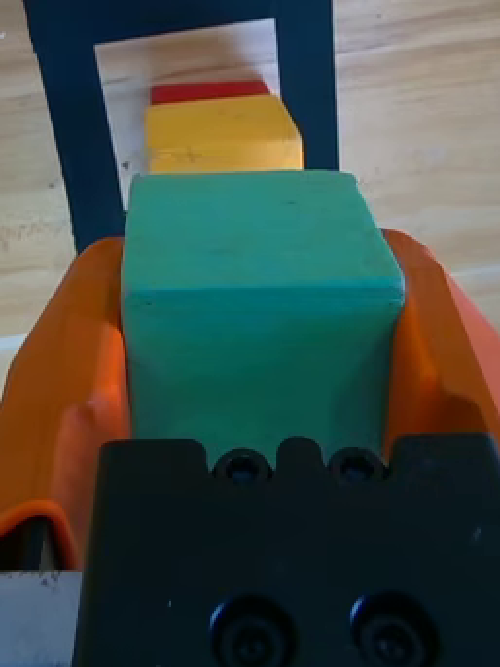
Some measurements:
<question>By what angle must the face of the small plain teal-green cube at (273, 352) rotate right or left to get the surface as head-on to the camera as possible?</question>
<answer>Turn it 7 degrees left.</answer>
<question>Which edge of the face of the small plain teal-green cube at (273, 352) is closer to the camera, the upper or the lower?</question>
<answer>Upper.</answer>
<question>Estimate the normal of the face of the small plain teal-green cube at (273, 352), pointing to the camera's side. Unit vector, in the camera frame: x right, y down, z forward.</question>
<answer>(0.07, 0.58, -0.81)</answer>
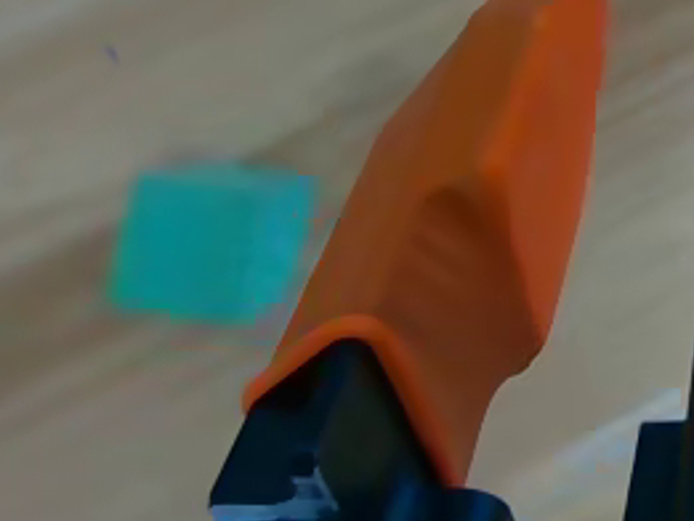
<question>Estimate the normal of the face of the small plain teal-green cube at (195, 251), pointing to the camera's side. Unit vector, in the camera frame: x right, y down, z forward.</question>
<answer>(-0.31, 0.19, -0.93)</answer>
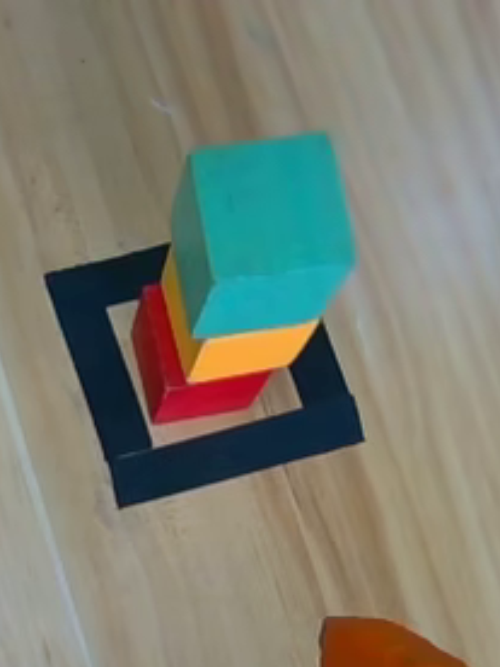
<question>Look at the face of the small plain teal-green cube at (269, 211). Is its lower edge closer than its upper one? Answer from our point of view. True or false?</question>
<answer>True.</answer>
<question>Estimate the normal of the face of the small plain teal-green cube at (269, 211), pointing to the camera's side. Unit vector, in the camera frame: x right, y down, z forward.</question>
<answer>(0.22, -0.33, -0.92)</answer>
